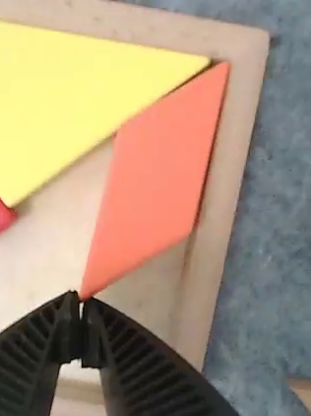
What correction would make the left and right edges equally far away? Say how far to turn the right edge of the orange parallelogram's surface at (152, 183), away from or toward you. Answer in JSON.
{"turn": "toward", "degrees": 6}

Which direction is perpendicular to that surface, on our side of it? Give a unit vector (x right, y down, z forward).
[0.11, 0.02, -0.99]

